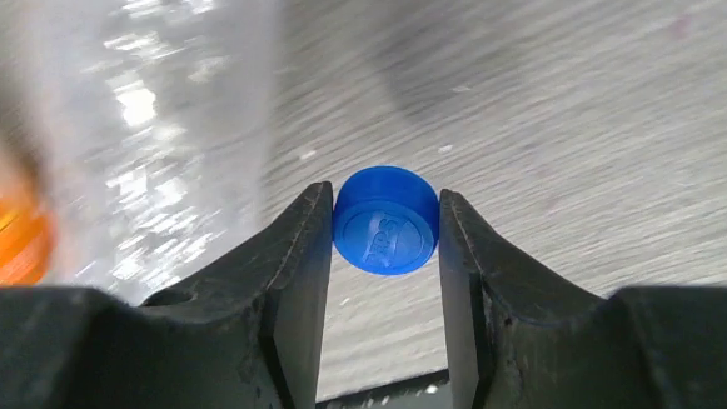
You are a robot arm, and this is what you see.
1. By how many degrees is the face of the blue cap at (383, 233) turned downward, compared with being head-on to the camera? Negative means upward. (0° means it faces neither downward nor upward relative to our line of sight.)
35
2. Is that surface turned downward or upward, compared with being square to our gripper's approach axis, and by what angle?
Up by 25 degrees.
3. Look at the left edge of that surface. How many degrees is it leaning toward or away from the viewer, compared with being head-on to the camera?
Away by 5 degrees.
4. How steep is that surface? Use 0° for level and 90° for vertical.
9 degrees.
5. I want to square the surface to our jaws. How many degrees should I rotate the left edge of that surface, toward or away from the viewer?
Turn it toward the viewer by 3 degrees.
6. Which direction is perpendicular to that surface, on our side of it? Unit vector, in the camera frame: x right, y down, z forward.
[-0.11, 0.53, -0.84]
